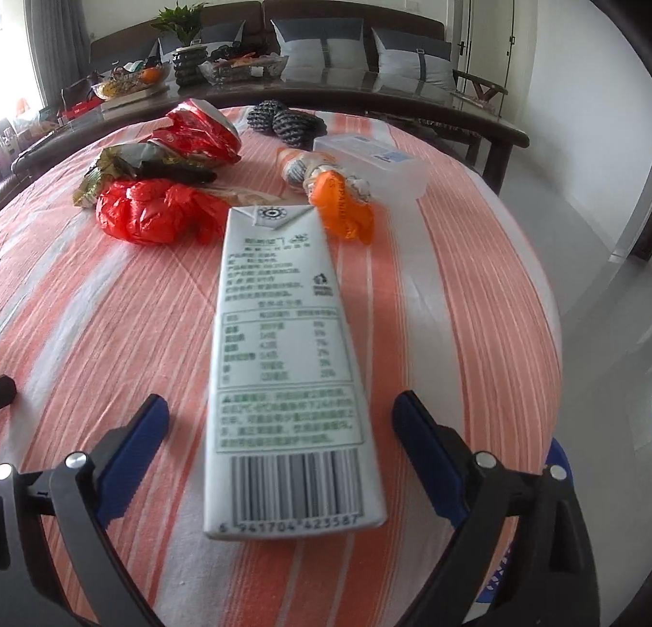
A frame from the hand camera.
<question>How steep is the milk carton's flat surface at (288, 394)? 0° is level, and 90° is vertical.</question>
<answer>0°</answer>
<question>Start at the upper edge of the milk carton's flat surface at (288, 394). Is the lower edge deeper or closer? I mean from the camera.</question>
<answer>closer</answer>
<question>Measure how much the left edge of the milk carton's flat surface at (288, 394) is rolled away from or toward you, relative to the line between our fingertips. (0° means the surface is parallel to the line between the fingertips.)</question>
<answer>away by 2°</answer>
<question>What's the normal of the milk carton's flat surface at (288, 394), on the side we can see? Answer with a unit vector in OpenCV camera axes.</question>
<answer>x=0.10, y=-0.62, z=-0.78</answer>
